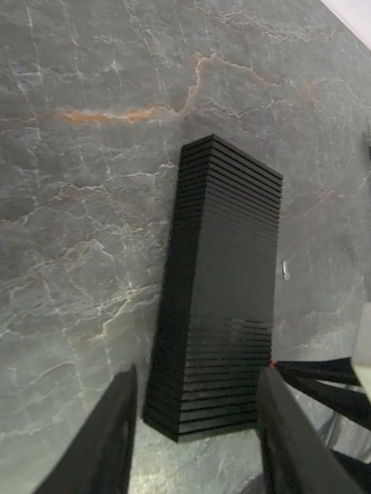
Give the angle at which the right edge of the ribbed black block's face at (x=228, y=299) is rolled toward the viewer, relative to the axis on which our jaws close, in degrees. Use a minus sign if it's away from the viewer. -37
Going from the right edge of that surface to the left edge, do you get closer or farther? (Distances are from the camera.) Closer.
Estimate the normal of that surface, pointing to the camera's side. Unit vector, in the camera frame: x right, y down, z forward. (0.60, -0.05, -0.80)
